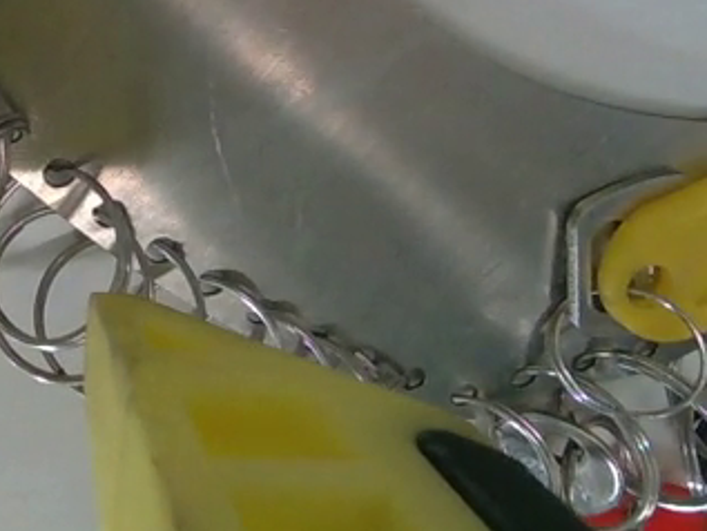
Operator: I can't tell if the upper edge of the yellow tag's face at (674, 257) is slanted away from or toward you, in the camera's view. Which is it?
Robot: Toward.
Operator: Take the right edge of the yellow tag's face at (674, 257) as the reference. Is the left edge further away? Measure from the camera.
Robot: No.
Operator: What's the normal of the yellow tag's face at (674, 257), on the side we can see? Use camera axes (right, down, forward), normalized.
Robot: x=0.36, y=0.49, z=-0.80
